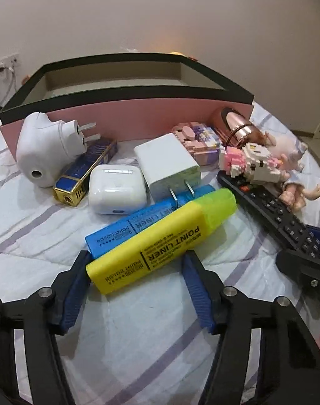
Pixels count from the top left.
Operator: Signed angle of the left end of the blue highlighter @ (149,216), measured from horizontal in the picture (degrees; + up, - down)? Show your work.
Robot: Ends: left (87,247); right (210,183)
Result: -28
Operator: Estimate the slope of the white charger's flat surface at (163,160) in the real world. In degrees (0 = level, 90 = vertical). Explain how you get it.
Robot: Normal (right, down, forward): [-0.23, -0.59, -0.78]
Up: [0.11, -0.60, -0.79]
Result: 20°
